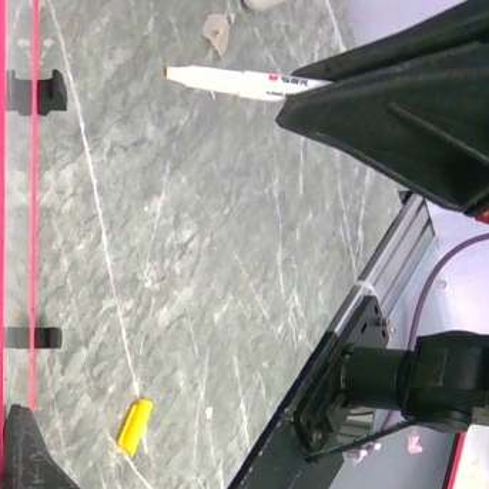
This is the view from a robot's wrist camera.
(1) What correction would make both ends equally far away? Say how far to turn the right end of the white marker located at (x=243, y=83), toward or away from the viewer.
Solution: Turn it toward the viewer by 7°
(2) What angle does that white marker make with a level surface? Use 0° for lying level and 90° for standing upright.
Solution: 45°
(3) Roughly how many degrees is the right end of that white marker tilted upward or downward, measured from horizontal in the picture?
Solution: Down by 6°
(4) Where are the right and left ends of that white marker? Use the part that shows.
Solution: (x=327, y=91) and (x=163, y=75)
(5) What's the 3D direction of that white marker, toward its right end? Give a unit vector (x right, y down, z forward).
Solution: [0.97, 0.16, 0.16]
